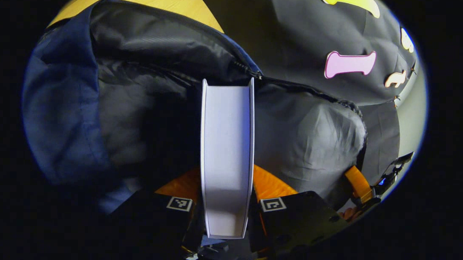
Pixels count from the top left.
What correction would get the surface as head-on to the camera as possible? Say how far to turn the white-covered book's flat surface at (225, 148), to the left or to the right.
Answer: 0 deg
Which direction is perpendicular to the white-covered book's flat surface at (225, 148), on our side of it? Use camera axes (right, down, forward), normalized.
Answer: [0.04, 0.02, -1.00]
